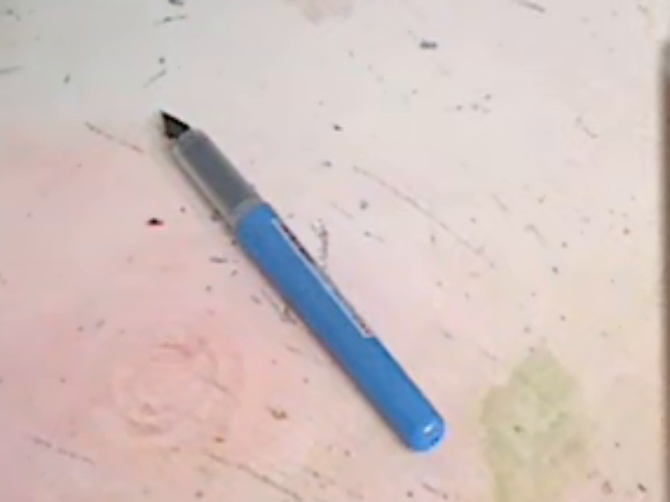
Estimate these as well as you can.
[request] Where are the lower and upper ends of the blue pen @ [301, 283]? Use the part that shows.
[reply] [435, 448] and [164, 115]
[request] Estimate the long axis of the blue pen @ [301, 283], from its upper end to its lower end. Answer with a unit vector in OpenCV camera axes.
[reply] (0.58, 0.66, -0.48)
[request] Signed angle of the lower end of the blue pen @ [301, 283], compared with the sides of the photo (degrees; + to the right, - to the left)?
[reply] 39
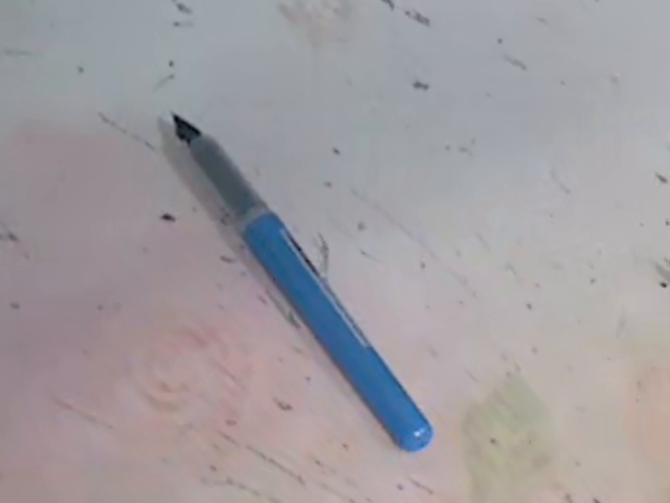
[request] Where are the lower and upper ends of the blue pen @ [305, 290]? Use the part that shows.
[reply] [422, 449] and [178, 115]
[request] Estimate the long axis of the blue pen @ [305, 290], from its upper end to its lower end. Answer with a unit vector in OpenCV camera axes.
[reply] (0.53, 0.71, -0.47)
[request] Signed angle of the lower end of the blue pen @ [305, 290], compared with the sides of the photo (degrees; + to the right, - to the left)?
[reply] 36
